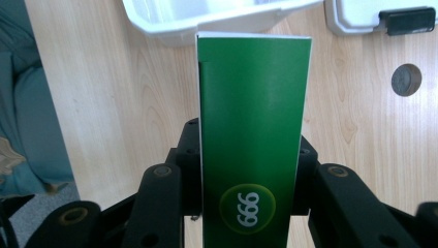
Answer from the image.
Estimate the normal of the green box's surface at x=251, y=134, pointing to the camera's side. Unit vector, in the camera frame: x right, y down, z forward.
[-0.01, 0.31, -0.95]
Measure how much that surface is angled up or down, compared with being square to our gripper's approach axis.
down by 1 degree
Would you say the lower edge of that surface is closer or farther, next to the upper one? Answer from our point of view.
farther
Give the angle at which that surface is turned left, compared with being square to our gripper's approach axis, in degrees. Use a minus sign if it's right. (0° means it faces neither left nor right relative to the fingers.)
1
